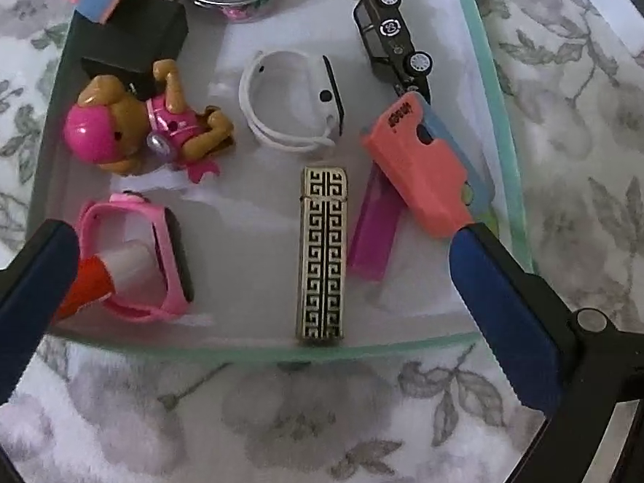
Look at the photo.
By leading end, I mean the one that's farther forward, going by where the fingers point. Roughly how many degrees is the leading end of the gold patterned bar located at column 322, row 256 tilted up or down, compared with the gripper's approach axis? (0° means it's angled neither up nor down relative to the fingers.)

up by 48 degrees

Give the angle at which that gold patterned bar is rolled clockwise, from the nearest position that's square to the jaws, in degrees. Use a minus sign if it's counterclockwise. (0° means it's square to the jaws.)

7

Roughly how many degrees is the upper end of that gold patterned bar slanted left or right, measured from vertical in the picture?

right by 4 degrees

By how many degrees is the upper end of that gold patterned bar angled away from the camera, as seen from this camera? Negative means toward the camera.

7

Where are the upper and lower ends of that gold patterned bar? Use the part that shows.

column 327, row 166 and column 316, row 345

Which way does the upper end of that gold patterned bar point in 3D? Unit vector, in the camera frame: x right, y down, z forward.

x=0.05, y=-0.99, z=0.15

